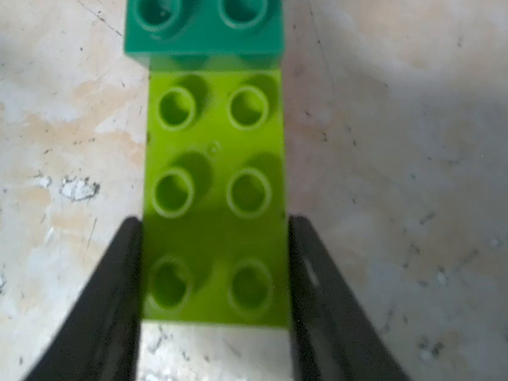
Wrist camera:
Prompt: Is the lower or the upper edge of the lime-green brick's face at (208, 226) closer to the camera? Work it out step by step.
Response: Normal (right, down, forward): (-0.02, 0.14, -0.99)
Result: Upper

